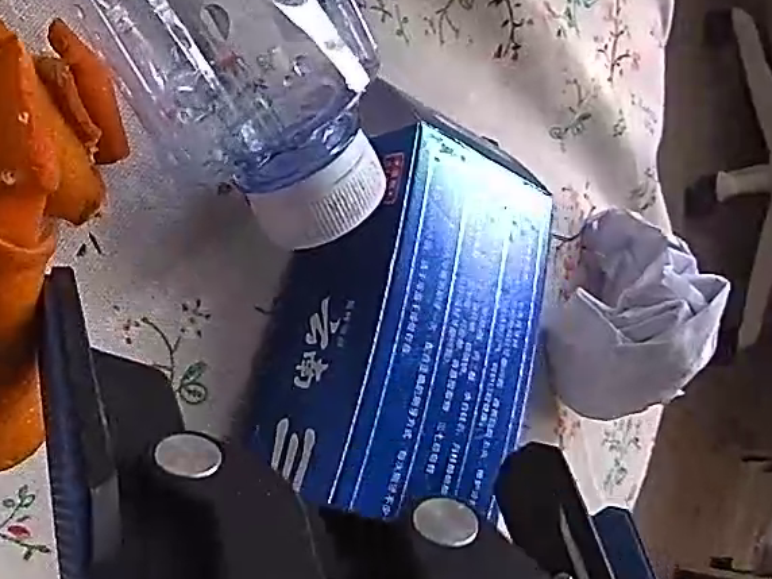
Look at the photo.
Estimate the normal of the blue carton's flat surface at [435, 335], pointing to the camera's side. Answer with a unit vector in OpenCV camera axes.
x=0.61, y=-0.10, z=-0.79
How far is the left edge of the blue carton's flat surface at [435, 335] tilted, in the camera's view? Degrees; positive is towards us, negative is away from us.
41
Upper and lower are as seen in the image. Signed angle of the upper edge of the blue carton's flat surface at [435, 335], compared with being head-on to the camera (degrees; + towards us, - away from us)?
-4
